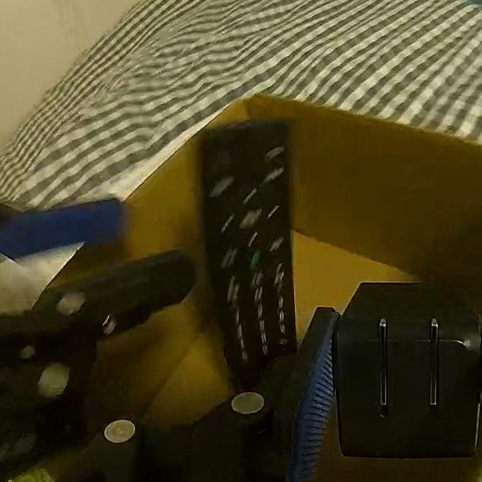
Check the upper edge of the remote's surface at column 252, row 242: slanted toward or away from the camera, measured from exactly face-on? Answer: toward the camera
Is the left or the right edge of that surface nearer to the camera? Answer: the left edge
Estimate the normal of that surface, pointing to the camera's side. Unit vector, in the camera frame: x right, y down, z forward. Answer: [0.40, 0.45, -0.79]
